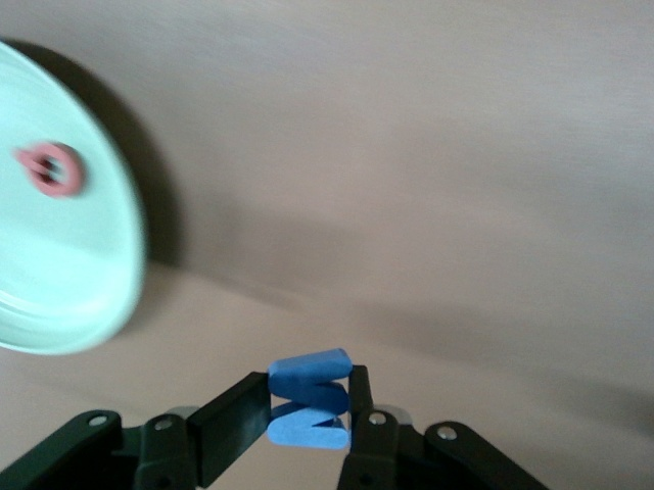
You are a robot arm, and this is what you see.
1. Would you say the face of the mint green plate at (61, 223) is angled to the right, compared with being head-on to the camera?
Nope
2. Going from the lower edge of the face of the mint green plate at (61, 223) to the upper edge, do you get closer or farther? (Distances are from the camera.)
Closer
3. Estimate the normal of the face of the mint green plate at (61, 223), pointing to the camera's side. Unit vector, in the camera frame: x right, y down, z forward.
x=-0.18, y=0.35, z=-0.92
